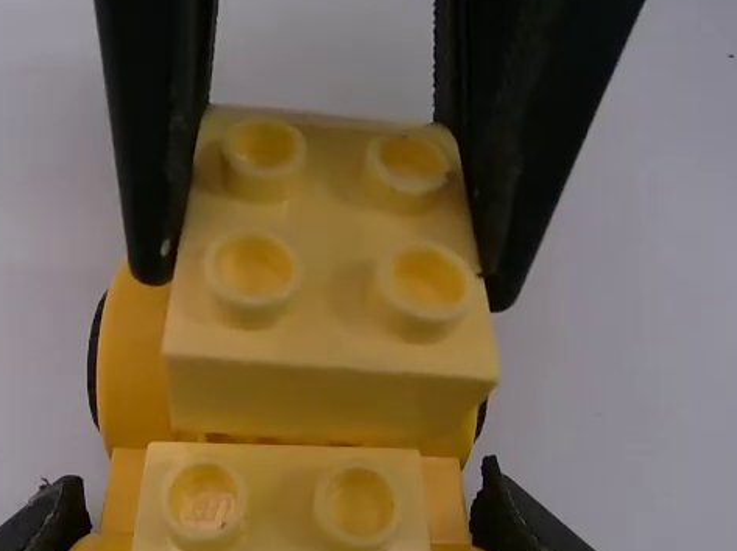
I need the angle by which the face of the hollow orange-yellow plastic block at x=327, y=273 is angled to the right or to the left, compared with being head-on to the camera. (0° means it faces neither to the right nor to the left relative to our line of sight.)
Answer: 9° right
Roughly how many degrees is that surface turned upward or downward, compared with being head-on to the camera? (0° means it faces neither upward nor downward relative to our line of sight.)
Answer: 31° up
